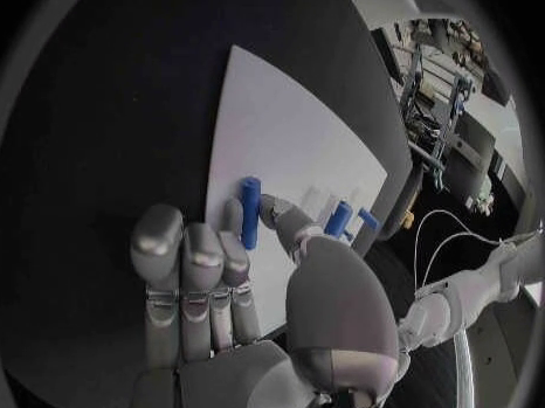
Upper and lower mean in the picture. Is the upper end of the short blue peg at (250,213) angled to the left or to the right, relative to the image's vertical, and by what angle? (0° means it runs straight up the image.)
0°
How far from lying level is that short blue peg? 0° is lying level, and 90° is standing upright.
2°
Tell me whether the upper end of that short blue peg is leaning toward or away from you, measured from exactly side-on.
toward
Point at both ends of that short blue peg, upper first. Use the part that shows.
(250,177) and (250,249)
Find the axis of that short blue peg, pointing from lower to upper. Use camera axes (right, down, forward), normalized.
(0.08, -0.87, -0.49)
